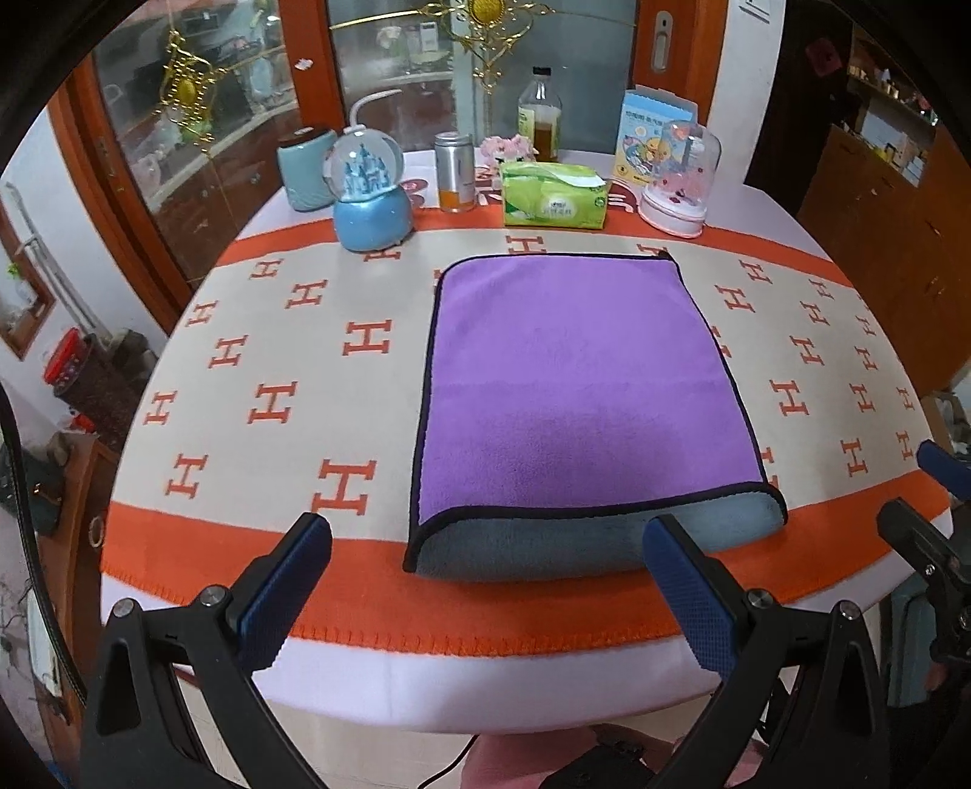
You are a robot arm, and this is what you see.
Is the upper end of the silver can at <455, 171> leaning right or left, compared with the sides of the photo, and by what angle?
left by 4°

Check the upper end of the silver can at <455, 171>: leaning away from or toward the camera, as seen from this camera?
toward the camera

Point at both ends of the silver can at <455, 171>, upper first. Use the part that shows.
<452, 131> and <458, 212>

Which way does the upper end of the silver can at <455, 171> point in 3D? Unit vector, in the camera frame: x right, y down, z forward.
x=-0.03, y=-0.67, z=-0.74

